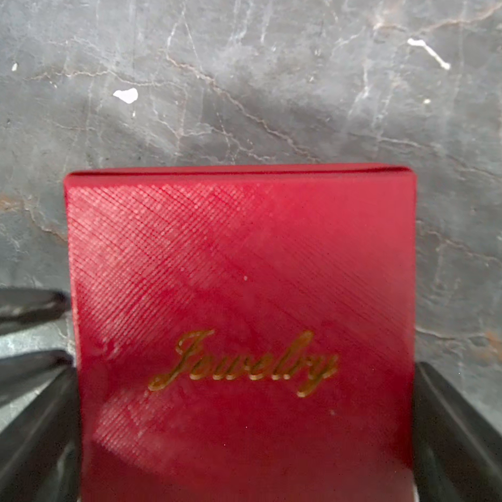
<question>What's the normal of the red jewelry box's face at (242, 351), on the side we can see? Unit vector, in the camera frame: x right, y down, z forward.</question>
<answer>x=0.03, y=0.21, z=-0.98</answer>
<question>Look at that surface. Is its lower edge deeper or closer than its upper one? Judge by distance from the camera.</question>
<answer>Deeper</answer>
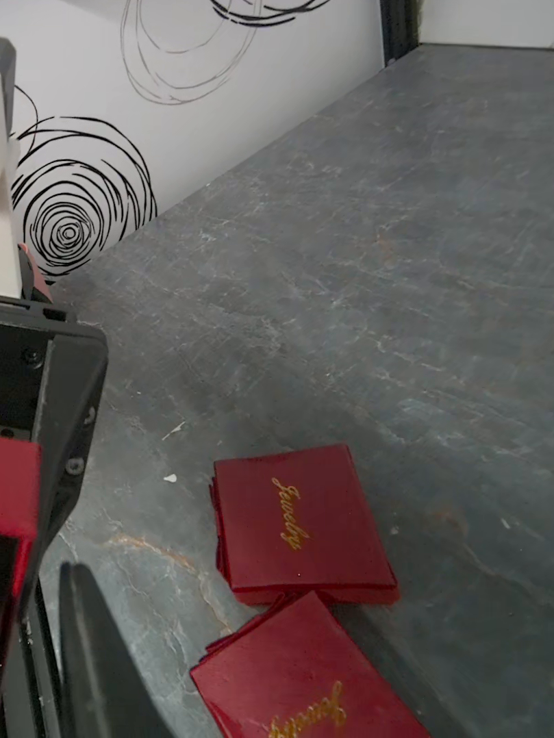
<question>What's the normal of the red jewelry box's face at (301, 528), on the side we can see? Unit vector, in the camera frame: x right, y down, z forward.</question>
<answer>x=-0.14, y=-0.63, z=-0.76</answer>
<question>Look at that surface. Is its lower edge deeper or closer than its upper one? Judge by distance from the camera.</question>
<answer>Closer</answer>
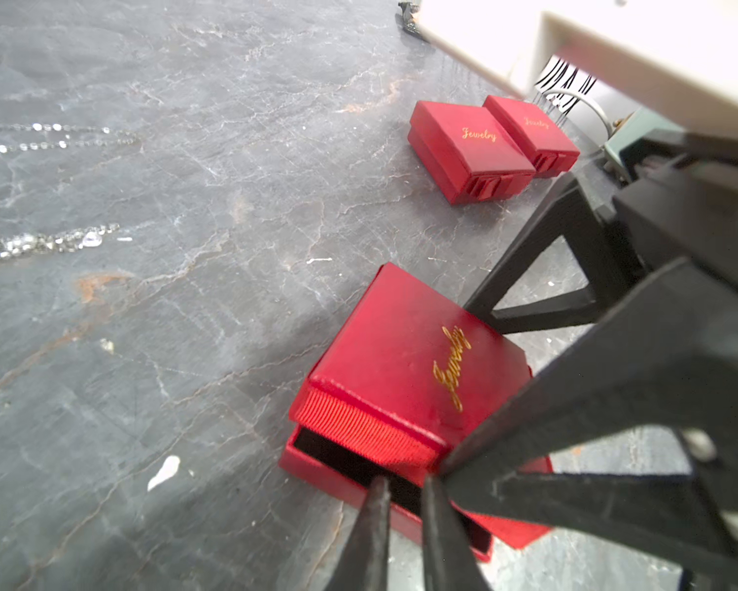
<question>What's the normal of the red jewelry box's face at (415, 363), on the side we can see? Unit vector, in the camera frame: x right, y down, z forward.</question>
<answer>x=0.42, y=-0.73, z=-0.54</answer>
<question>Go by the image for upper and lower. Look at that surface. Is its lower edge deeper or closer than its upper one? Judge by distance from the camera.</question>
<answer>Closer</answer>
